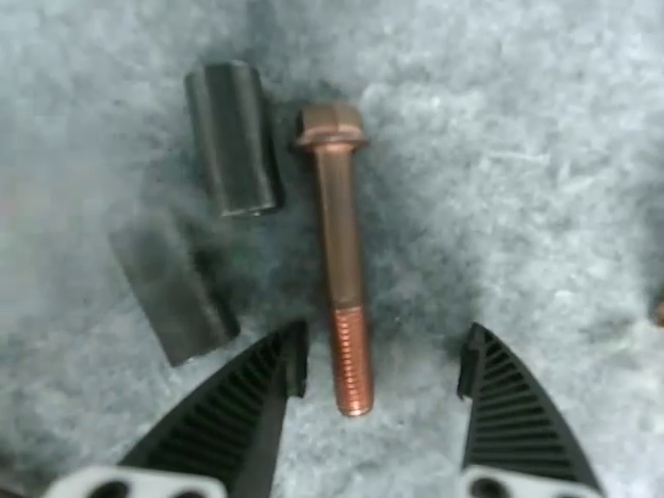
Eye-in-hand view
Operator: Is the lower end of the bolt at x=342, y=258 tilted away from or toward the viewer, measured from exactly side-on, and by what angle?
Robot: 5 degrees away.
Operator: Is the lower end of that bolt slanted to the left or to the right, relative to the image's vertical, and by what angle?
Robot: 6 degrees right.
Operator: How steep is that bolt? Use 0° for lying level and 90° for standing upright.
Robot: 4 degrees.
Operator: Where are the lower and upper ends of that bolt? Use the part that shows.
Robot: x=358, y=415 and x=326, y=102
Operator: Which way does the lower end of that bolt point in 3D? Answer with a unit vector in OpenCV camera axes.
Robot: (0.10, 0.99, 0.05)
